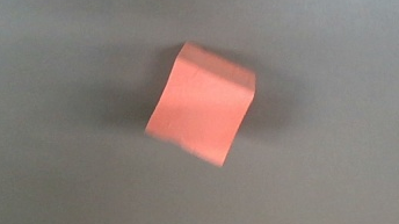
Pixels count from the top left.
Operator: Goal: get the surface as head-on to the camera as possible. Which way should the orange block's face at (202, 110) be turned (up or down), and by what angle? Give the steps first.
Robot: Normal (right, down, forward): x=-0.14, y=0.26, z=-0.95
Result: Turn it up by 15°
